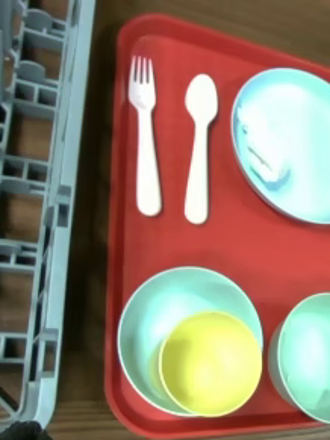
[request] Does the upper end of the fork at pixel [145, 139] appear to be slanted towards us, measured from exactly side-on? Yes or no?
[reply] no
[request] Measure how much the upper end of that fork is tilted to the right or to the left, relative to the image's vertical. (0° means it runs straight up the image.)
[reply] 3 degrees left
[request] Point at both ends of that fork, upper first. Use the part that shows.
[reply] [140, 57] and [149, 215]
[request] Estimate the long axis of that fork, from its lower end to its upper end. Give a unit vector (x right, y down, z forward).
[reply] (-0.05, -0.94, 0.34)
